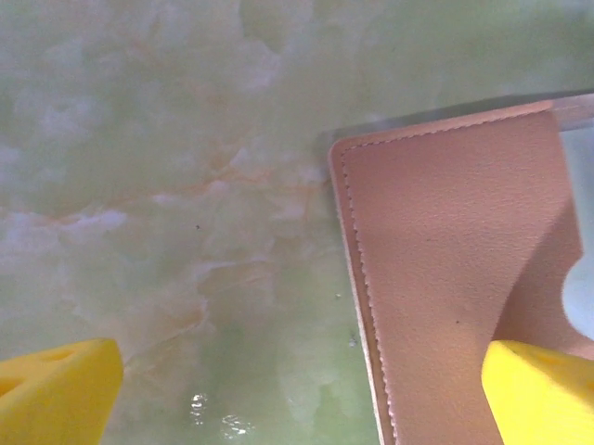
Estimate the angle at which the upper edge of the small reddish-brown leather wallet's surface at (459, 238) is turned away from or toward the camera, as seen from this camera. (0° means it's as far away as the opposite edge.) 2 degrees away.
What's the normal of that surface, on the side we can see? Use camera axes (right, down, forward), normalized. [-0.05, -0.07, -1.00]
